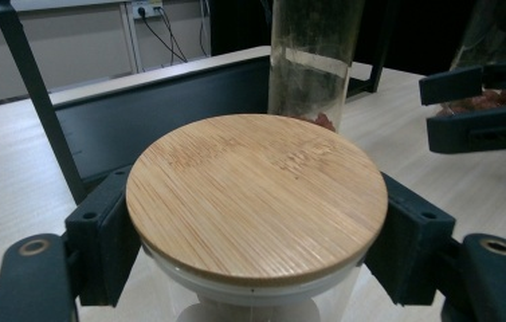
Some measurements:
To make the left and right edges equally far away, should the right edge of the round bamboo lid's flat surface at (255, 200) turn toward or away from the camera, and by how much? Turn it 3° toward the camera
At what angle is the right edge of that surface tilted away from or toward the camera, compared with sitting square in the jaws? 2° toward the camera
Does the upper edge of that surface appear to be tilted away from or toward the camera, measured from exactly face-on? Away from the camera
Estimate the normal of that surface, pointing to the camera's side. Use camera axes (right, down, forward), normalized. [0.03, -0.81, -0.58]
